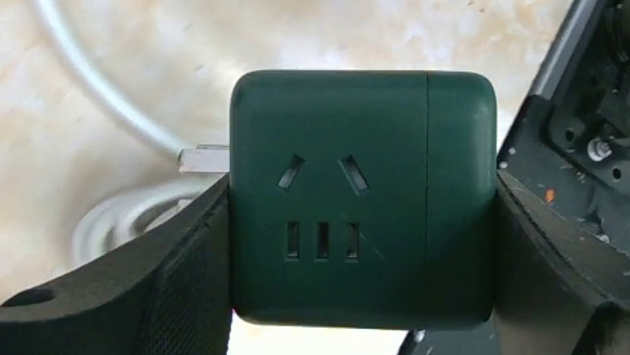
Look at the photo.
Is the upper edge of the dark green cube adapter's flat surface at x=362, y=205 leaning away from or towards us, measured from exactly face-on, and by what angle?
7° towards
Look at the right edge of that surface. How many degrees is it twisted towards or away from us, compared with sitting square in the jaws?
0°
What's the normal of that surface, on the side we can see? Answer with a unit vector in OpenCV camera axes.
[-0.08, 0.08, -0.99]
